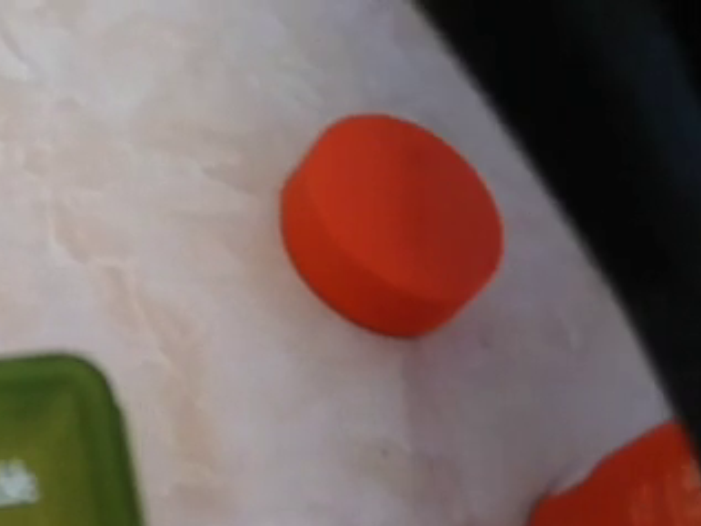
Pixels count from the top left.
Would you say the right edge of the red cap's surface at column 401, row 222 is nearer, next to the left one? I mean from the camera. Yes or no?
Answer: no
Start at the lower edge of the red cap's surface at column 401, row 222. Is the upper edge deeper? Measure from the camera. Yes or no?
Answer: yes
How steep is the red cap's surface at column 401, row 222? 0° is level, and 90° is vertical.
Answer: 1°
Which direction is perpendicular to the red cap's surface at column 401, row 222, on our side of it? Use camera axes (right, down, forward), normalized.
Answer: [0.46, -0.51, -0.73]
